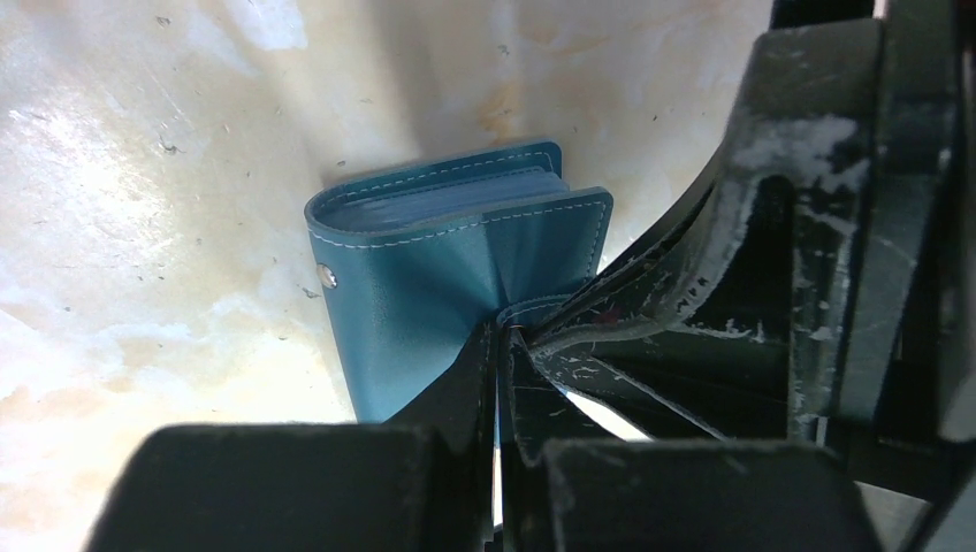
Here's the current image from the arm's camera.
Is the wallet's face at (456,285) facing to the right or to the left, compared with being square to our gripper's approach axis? Right
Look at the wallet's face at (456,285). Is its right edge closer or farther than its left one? Farther
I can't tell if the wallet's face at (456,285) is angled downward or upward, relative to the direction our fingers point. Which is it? Up
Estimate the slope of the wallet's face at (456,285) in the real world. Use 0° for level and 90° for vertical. 5°
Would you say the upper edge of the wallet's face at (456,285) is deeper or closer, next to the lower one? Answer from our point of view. Closer
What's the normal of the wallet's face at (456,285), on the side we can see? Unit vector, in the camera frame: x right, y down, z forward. x=0.37, y=0.61, z=-0.71
